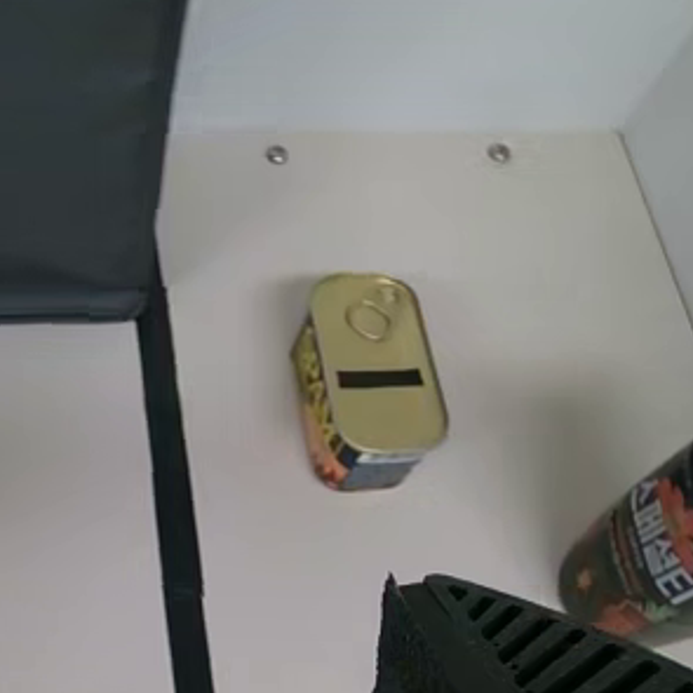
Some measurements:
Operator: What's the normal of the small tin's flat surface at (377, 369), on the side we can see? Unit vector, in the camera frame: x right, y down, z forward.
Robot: x=0.25, y=-0.56, z=-0.79
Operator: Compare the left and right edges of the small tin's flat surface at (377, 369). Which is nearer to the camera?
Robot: the left edge
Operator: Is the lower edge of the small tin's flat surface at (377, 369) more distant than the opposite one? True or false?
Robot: false
